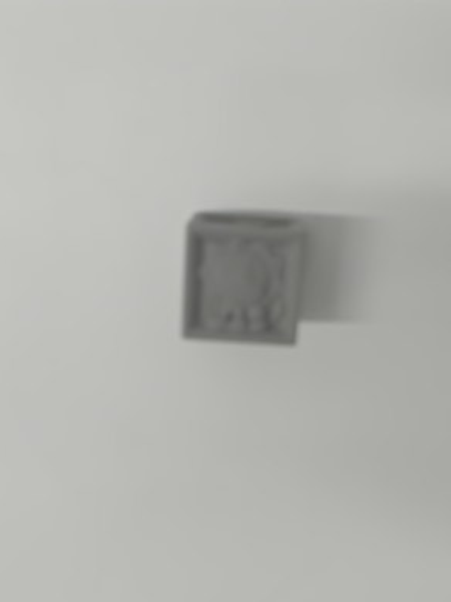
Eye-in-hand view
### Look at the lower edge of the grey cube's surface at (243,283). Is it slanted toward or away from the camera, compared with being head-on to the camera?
Away.

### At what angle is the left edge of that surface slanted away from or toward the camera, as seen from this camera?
1 deg away.

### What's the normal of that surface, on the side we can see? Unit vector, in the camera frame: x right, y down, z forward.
[-0.03, 0.20, -0.98]

